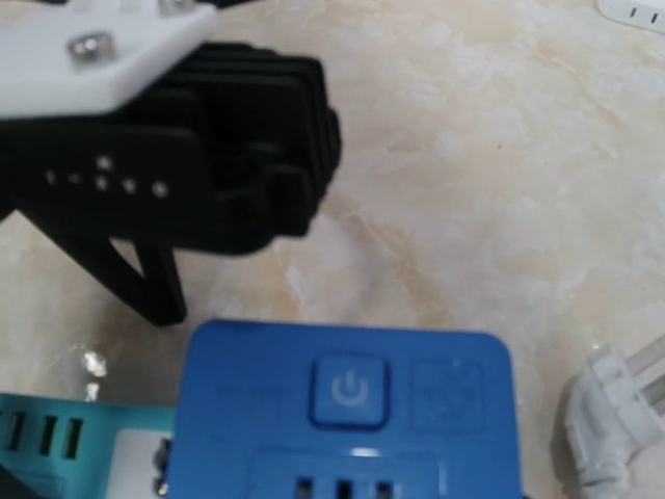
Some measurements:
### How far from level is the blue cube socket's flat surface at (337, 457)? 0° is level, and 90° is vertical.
5°

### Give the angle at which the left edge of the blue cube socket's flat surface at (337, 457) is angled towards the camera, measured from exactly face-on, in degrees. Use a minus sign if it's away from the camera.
-1

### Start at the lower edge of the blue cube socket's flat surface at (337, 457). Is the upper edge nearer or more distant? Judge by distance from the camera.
More distant

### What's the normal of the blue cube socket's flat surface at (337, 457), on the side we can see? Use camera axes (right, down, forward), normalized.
x=-0.03, y=-0.58, z=-0.82

